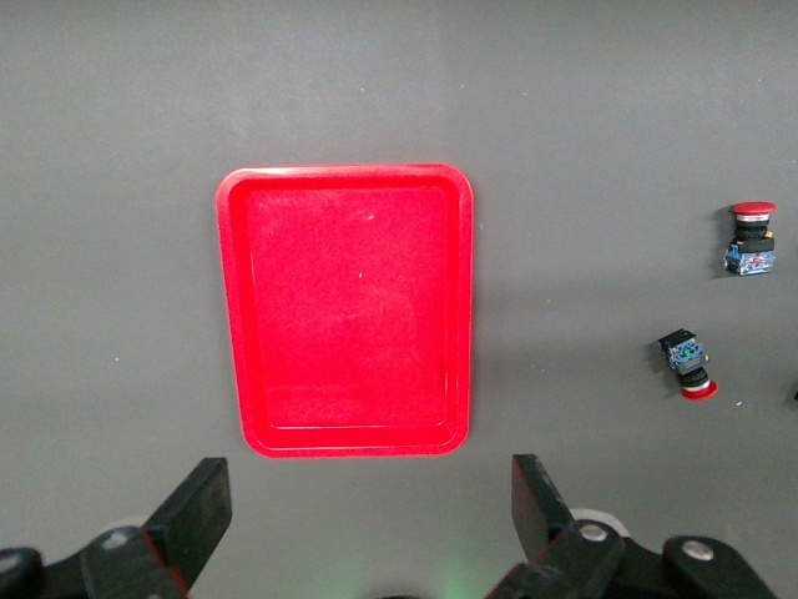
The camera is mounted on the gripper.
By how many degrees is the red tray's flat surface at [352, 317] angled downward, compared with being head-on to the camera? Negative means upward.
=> 17
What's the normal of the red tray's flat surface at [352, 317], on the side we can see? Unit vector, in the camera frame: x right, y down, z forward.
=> [0.00, 0.26, -0.97]
